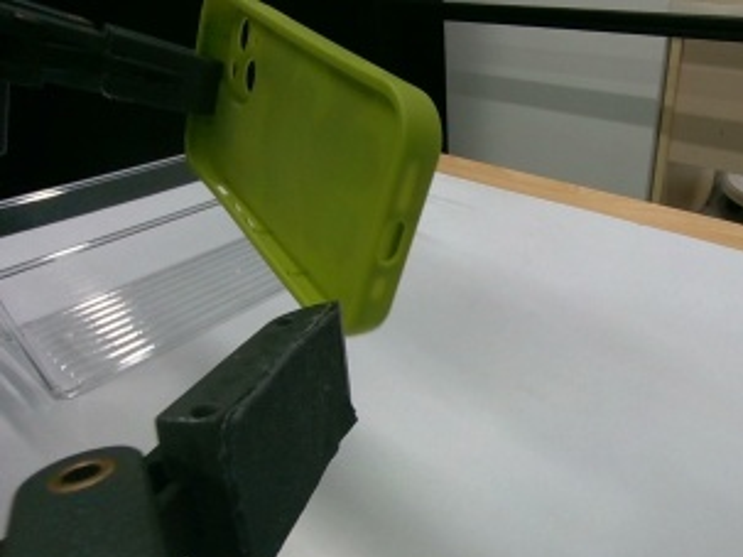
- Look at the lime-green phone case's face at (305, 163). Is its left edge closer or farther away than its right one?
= farther away
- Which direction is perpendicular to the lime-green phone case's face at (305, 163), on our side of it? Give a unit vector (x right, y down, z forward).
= [-0.84, 0.01, -0.54]
